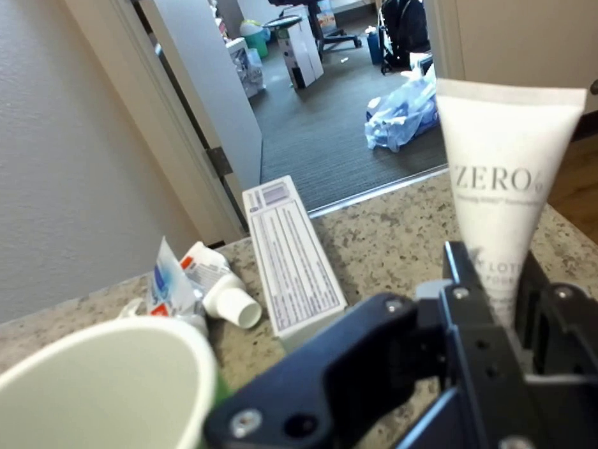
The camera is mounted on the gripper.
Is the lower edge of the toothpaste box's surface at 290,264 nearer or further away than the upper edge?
Nearer
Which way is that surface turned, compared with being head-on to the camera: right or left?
Left
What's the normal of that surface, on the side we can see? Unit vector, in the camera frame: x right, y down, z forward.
x=-0.30, y=-0.79, z=-0.53
